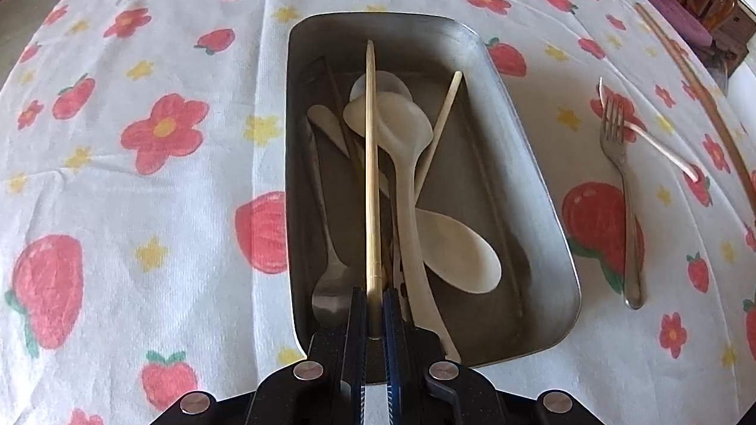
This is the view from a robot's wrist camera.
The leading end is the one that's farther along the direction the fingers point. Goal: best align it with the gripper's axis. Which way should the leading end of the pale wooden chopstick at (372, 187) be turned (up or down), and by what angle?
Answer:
turn it down by 40 degrees
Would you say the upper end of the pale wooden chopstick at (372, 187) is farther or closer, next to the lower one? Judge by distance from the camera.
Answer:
farther
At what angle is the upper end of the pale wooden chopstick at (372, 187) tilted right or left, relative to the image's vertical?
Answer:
left by 1 degree
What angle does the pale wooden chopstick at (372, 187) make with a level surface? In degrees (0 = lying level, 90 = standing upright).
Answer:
7 degrees
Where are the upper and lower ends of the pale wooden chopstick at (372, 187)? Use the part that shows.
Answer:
(369, 40) and (375, 333)
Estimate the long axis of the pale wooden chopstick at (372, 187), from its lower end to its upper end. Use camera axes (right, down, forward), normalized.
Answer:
[-0.03, -0.83, 0.55]
